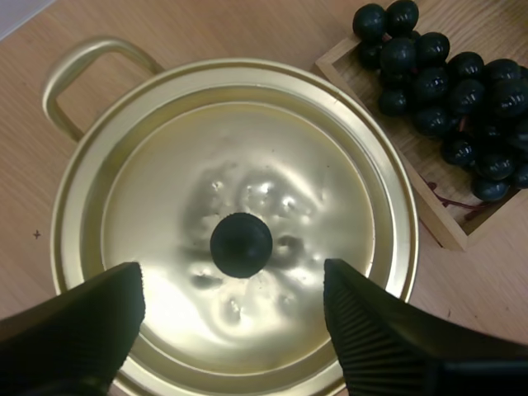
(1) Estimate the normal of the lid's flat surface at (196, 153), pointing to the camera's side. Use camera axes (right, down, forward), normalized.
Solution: [0.08, 0.00, -1.00]
